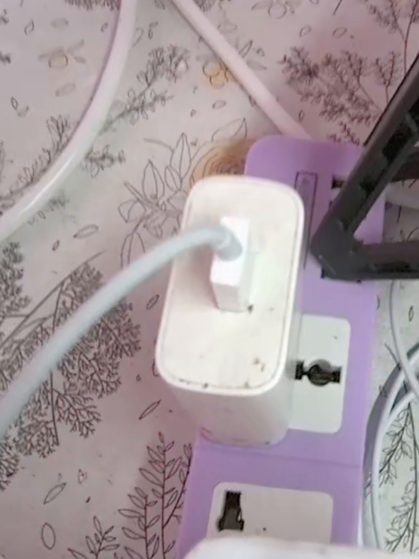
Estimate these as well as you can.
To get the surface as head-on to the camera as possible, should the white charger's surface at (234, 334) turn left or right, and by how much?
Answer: Turn it right by 7 degrees.
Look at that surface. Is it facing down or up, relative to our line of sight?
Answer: Up.
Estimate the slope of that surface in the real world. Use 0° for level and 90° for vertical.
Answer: 7 degrees.
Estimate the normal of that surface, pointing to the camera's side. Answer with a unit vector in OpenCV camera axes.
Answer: [-0.15, -0.30, -0.94]
